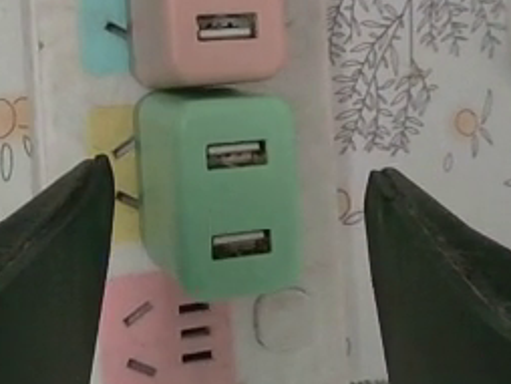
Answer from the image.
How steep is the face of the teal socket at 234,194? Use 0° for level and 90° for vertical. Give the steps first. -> Normal (right, down, forward): (0.31, 0.15, -0.94)
Up: (0.31, 0.12, -0.94)
Result: 2°
